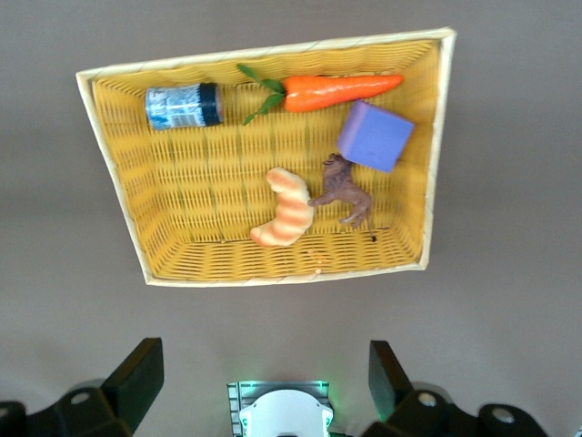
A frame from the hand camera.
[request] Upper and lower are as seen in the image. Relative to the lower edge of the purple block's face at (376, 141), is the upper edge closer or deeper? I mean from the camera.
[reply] Closer
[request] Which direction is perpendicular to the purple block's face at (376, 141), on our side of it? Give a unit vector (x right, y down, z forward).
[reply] x=0.01, y=0.40, z=-0.92
